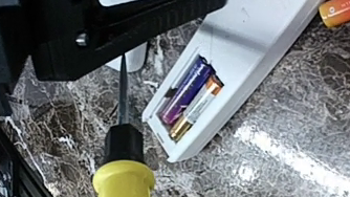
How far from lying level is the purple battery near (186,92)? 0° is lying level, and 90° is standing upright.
1 degree
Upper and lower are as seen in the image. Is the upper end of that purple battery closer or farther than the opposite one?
closer
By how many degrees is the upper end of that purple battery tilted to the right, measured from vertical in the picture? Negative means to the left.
36
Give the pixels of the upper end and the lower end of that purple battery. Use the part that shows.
(208,61) and (164,122)
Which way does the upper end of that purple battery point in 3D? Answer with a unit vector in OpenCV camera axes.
[0.47, -0.66, -0.59]
